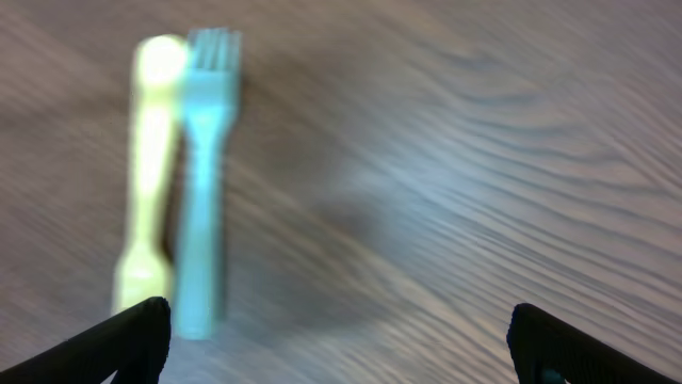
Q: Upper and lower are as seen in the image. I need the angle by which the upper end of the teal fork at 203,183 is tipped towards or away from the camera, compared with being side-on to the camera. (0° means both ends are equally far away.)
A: 8° towards the camera
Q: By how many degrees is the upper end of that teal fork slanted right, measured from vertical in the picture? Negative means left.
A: 4
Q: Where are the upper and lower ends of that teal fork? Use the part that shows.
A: 216,27 and 192,339
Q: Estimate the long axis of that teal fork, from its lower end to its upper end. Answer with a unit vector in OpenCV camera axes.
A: x=0.12, y=-0.99, z=-0.10
